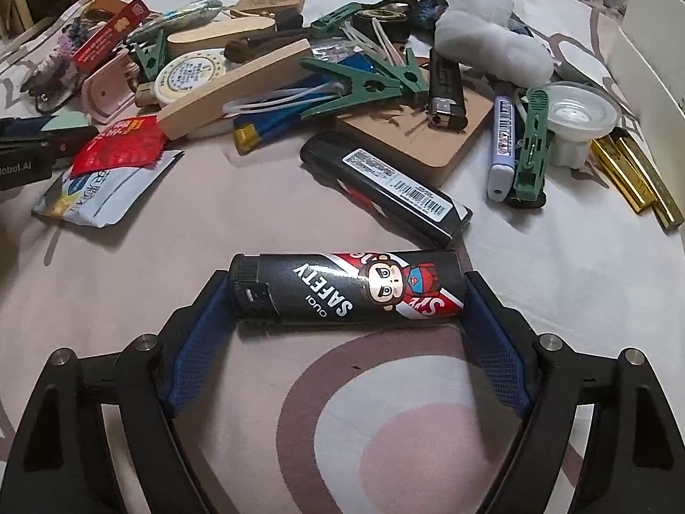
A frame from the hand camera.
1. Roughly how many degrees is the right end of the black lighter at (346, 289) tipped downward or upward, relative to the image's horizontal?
2 degrees upward
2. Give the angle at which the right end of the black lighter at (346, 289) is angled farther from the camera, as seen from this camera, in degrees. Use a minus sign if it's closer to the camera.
0
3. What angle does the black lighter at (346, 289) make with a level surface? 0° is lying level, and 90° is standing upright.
1 degree
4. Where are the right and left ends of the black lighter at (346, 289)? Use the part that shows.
(465, 281) and (228, 288)
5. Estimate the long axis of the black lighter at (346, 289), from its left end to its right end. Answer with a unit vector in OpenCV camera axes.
x=1.00, y=-0.03, z=0.00
